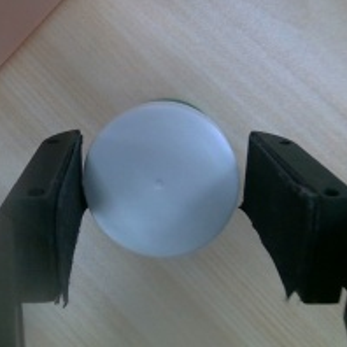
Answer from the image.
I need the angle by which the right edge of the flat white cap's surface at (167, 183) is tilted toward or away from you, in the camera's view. 1° toward
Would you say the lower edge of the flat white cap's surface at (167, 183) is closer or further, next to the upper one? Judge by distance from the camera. further
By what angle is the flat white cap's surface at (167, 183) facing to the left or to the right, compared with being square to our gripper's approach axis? 7° left
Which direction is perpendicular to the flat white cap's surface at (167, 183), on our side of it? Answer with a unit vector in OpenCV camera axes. [0.00, 0.20, -0.98]
